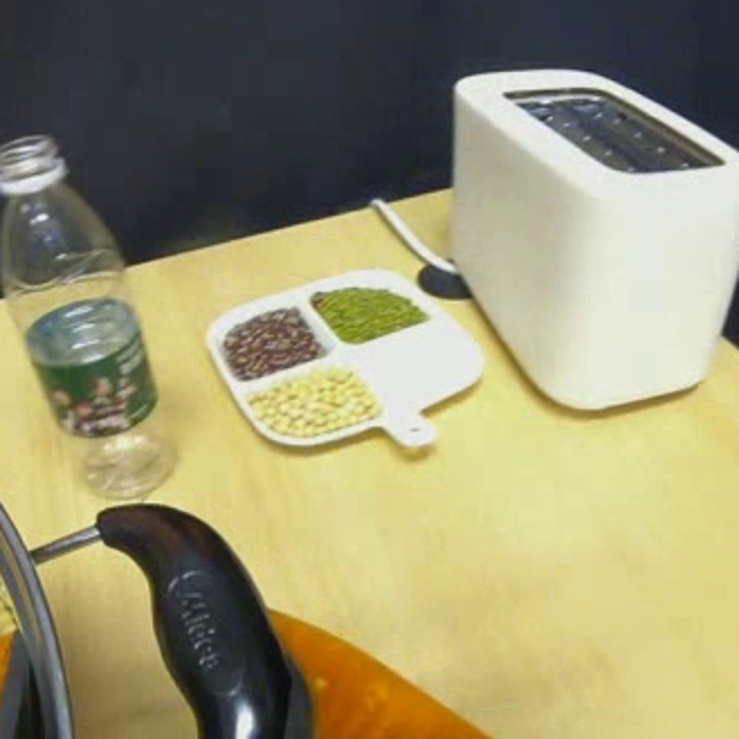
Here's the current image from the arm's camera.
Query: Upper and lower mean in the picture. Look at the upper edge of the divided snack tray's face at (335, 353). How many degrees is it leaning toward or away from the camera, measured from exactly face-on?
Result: 50° away from the camera
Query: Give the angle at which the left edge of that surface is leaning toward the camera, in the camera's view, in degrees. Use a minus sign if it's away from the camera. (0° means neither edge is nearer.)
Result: -5
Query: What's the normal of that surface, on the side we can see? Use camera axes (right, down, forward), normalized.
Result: x=-0.03, y=-0.75, z=-0.66
